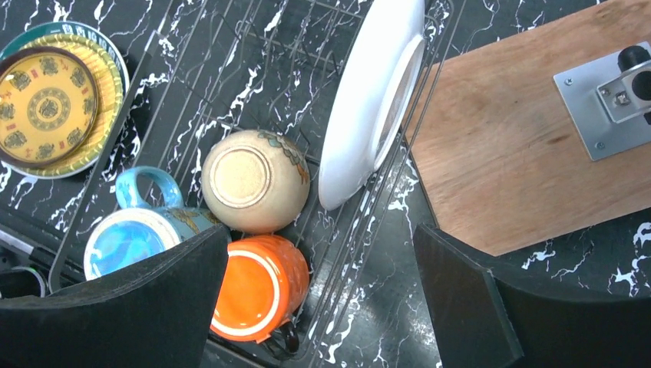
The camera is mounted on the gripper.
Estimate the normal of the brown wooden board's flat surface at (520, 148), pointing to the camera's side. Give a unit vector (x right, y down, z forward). x=-0.12, y=-0.10, z=-0.99
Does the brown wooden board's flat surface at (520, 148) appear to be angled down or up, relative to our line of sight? Up
